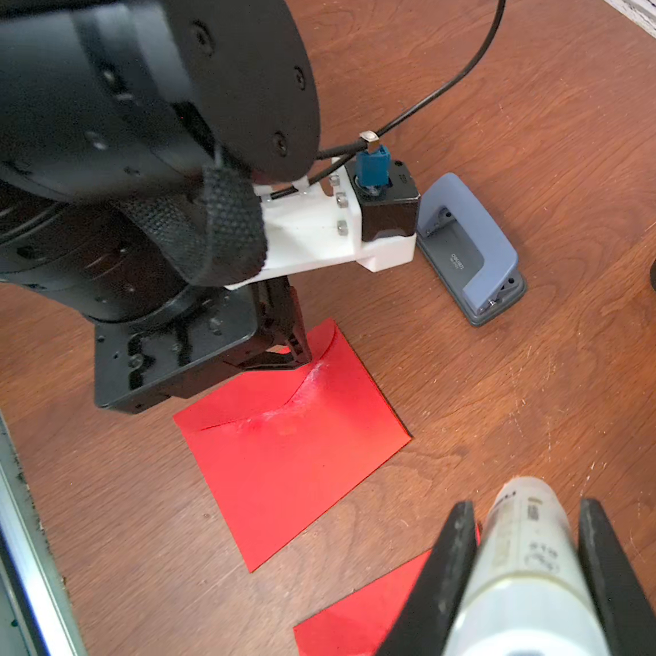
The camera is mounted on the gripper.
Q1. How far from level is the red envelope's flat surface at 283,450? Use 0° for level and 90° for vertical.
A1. 1°.

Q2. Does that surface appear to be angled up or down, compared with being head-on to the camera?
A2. Up.

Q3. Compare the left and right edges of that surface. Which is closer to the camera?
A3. Right.

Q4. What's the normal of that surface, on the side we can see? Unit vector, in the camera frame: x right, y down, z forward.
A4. (-0.31, -0.40, -0.86)

